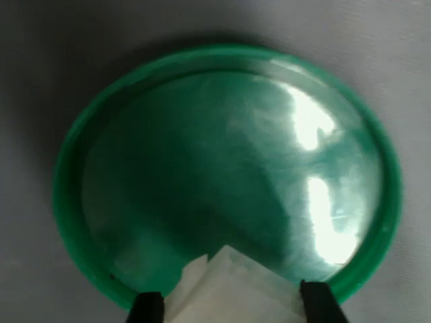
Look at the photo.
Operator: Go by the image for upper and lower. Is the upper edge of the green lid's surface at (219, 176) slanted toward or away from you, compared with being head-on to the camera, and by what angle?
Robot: Toward by 27 deg.
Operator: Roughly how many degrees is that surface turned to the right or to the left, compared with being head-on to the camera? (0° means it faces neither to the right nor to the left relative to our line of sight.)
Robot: Left by 2 deg.
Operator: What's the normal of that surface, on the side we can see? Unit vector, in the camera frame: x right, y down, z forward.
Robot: (-0.04, 0.42, -0.91)
